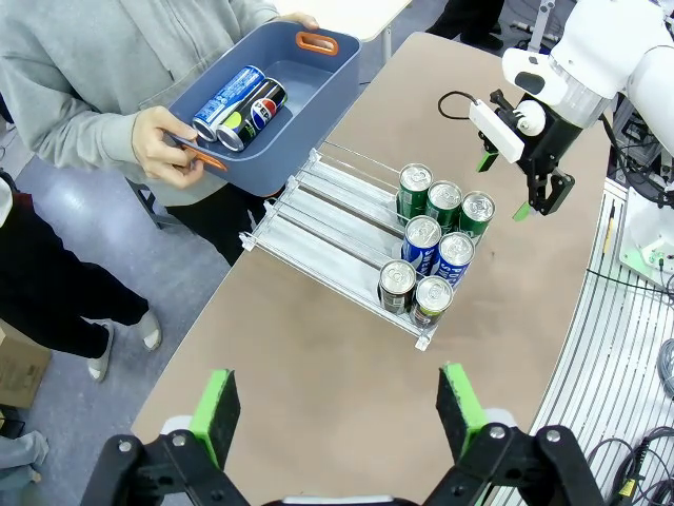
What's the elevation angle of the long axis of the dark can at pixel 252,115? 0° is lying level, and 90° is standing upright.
1°.
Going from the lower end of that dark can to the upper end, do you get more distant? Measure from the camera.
Yes.
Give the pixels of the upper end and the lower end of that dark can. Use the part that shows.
281,84 and 225,146
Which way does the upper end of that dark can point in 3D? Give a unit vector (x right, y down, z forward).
(0.50, -0.81, 0.32)
